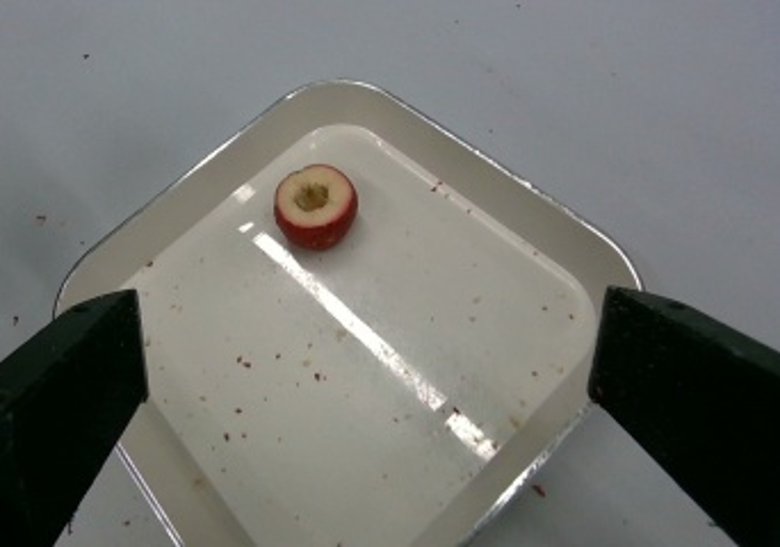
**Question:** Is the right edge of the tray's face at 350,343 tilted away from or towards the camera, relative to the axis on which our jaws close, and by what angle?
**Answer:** 10° towards.

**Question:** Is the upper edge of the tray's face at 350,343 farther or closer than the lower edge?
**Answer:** Farther.

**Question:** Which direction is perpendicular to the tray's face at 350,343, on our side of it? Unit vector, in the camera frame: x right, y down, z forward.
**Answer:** (-0.04, -0.43, -0.90)

